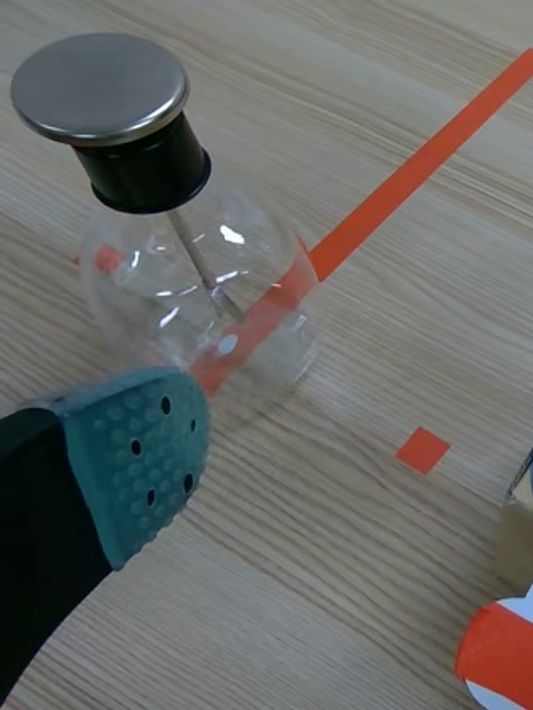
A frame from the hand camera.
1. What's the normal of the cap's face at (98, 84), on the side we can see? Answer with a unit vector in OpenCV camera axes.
x=-0.23, y=-0.52, z=-0.83
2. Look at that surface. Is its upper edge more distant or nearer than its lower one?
More distant
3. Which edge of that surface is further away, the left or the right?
The left edge
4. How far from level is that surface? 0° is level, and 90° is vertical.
3°
